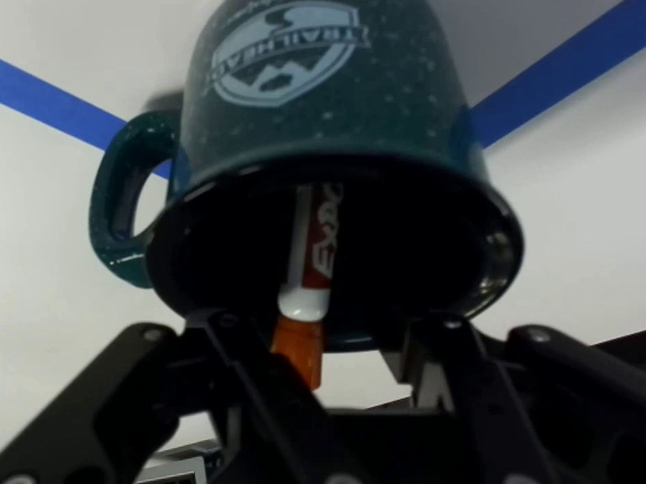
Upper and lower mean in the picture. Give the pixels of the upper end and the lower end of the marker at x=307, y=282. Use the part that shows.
x=321, y=181 and x=293, y=386
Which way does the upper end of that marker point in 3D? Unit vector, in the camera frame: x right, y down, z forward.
(0.13, -0.98, -0.16)
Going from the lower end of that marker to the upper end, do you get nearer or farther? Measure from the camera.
nearer
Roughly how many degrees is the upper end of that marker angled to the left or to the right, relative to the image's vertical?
right by 8 degrees
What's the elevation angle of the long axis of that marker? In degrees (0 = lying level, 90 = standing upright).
46 degrees
